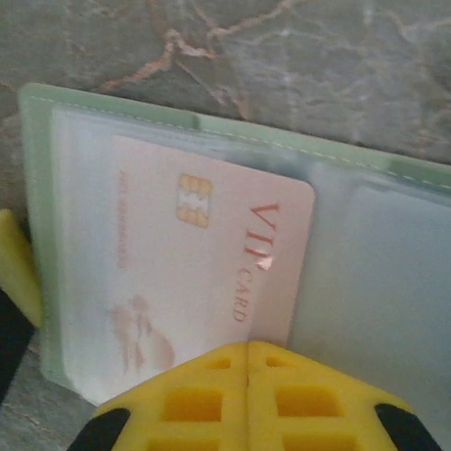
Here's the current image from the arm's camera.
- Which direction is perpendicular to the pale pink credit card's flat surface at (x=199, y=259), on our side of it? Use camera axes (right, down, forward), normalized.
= [-0.53, 0.27, -0.80]
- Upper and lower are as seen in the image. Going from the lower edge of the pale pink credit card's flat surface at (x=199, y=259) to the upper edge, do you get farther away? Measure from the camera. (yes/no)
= no
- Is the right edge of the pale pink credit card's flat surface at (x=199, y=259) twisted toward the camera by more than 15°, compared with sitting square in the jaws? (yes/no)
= yes
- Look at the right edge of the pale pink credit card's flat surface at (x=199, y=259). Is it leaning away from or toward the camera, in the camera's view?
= toward
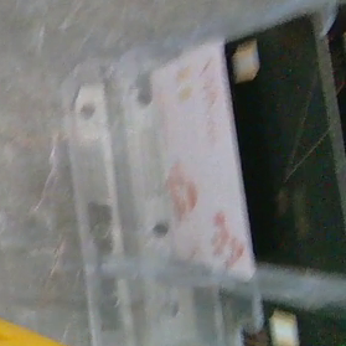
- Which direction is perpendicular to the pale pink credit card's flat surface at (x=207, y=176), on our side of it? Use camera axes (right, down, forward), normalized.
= [-0.86, 0.14, -0.49]
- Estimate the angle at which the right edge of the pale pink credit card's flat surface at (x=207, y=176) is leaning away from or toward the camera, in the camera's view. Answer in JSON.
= {"direction": "toward", "degrees": 57}
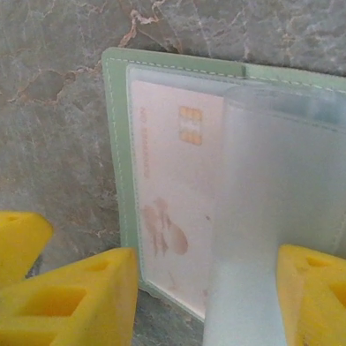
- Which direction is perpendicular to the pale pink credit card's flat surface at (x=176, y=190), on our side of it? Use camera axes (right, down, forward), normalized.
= [-0.69, 0.36, -0.63]
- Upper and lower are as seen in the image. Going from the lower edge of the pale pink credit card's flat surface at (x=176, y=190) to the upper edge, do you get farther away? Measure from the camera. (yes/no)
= no
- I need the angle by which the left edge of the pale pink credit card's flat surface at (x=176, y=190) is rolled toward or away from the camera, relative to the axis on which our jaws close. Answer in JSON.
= {"direction": "away", "degrees": 39}
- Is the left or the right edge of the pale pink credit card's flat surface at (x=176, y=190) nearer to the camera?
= right
